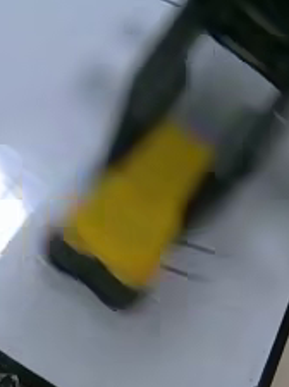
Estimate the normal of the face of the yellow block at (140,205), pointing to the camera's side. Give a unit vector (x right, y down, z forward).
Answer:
[0.35, -0.60, -0.72]
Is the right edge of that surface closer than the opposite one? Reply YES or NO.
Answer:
NO
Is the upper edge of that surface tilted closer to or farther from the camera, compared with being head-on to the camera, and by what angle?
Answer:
39 degrees farther
